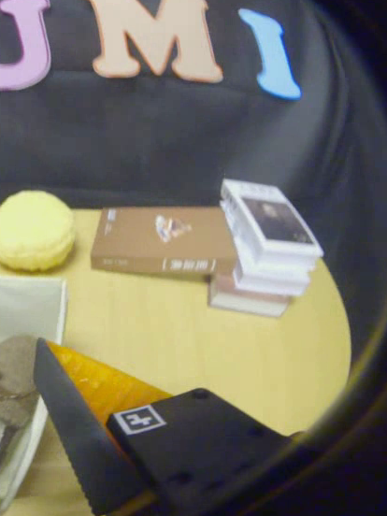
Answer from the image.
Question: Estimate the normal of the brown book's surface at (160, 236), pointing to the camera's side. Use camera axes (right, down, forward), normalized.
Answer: (0.14, -0.76, -0.63)

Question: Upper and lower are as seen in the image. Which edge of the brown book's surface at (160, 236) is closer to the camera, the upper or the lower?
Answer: The lower edge.

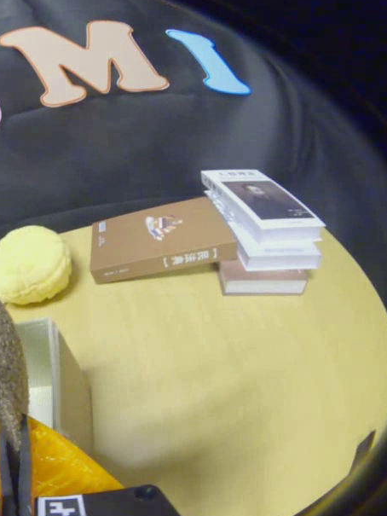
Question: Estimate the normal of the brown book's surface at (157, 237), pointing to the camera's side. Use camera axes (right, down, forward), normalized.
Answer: (-0.09, -0.74, -0.66)

